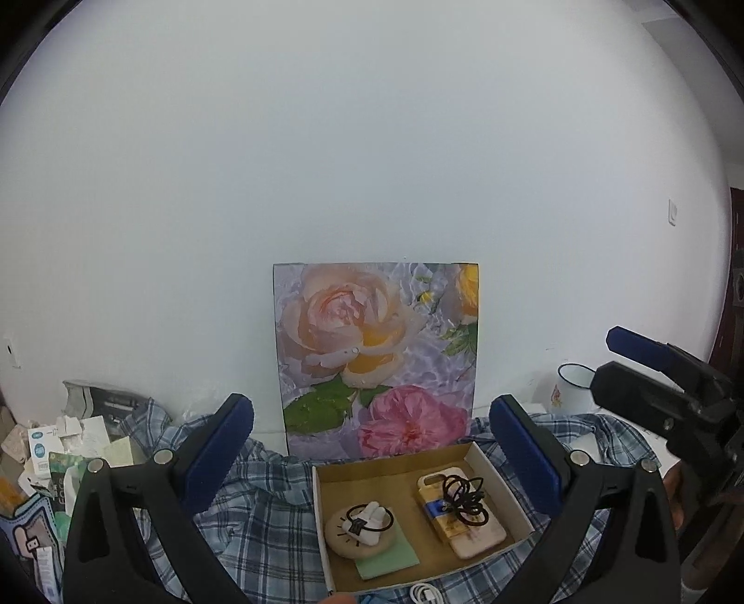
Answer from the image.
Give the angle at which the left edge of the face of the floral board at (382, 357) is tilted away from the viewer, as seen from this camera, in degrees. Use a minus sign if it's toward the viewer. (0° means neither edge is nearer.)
-10
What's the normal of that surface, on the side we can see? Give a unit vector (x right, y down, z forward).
(0.14, 0.03, -0.99)
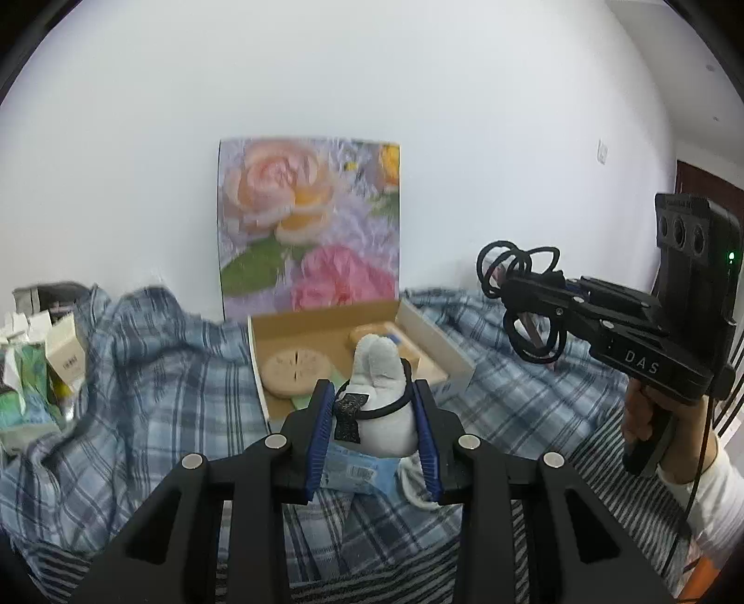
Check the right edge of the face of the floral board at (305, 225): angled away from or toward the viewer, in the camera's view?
Away.
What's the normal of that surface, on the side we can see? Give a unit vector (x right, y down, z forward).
(0.37, 0.20, -0.91)
